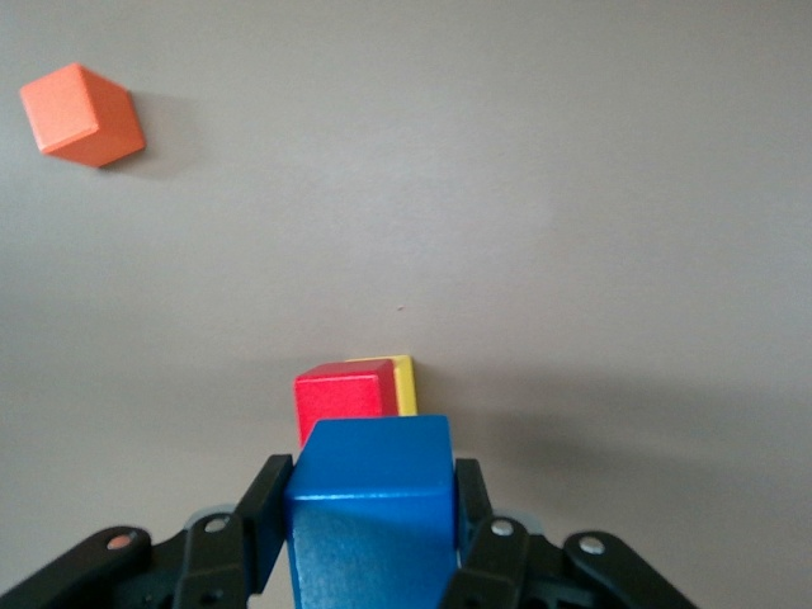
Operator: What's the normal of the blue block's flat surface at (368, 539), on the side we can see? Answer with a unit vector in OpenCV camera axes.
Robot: x=-0.03, y=0.07, z=-1.00
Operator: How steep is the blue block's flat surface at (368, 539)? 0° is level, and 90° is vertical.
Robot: 9 deg
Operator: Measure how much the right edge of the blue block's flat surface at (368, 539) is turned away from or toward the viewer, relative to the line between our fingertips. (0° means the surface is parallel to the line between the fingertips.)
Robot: toward the viewer by 2 deg
